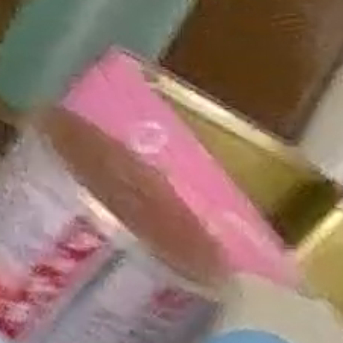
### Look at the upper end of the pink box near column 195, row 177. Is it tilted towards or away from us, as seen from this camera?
away

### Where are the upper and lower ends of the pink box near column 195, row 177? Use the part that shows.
column 92, row 65 and column 293, row 292

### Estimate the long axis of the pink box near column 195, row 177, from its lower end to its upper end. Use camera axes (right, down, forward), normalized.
[-0.59, -0.63, 0.49]

